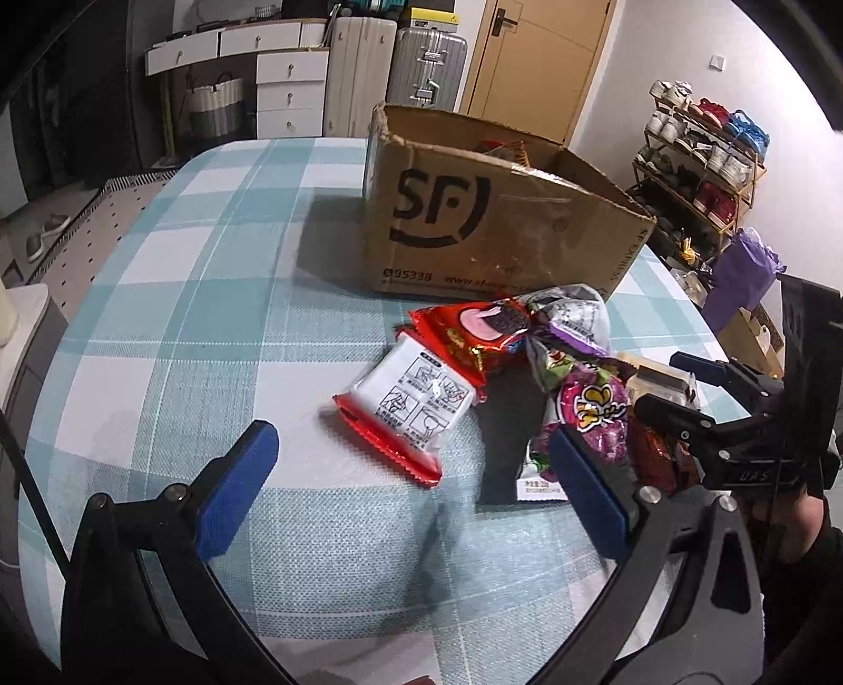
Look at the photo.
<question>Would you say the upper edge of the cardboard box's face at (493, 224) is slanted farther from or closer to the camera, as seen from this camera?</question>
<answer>Closer to the camera</answer>
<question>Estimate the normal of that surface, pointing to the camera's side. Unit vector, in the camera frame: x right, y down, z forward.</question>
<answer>x=0.06, y=0.77, z=-0.64</answer>
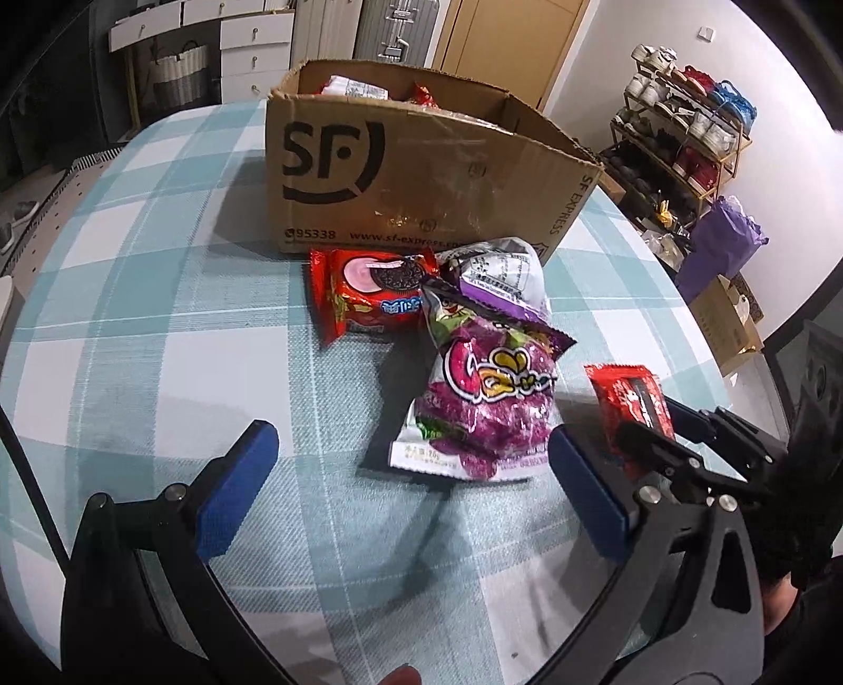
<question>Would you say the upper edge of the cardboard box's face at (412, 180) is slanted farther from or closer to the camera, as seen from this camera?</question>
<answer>Closer to the camera</answer>
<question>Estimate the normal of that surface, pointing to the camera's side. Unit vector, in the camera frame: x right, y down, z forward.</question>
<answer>x=0.12, y=0.84, z=-0.52</answer>
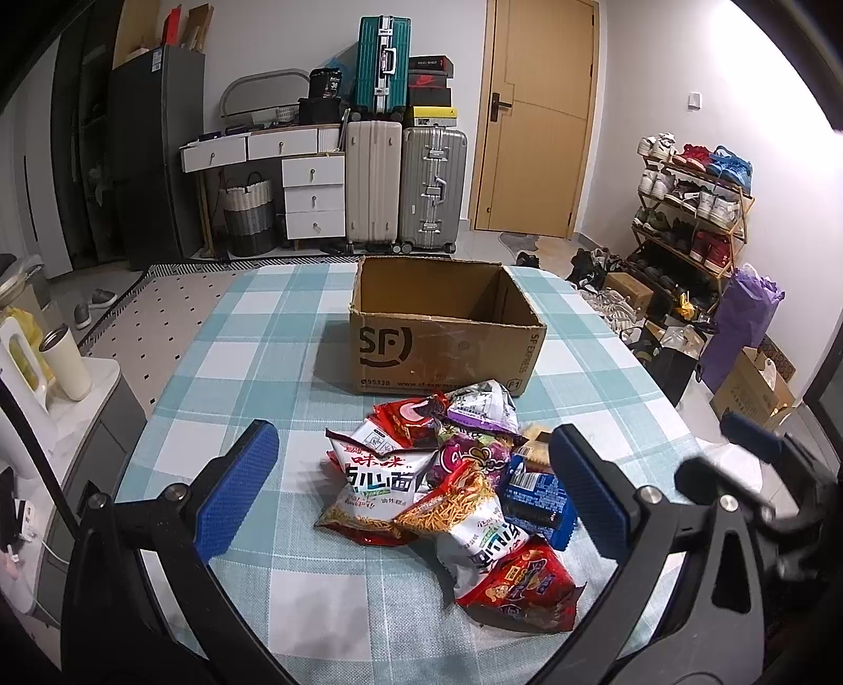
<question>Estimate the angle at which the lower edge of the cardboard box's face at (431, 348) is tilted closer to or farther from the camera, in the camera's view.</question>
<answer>35 degrees farther from the camera</answer>
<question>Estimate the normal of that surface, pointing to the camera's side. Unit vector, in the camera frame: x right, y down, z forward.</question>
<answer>x=0.02, y=0.56, z=-0.83</answer>
